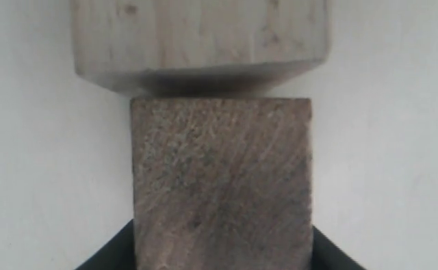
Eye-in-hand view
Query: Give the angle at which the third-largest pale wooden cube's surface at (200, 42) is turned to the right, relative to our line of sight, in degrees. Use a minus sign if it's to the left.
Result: 2
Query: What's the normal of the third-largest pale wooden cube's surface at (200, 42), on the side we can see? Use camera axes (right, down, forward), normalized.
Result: x=0.08, y=0.09, z=-0.99
